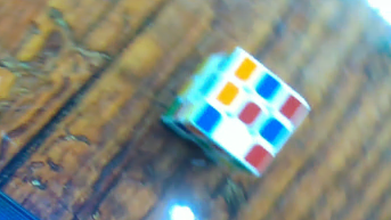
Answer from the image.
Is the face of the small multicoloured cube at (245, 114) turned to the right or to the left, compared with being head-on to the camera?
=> To the right
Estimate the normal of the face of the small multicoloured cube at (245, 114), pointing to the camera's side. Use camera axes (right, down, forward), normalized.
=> (0.36, -0.01, -0.93)
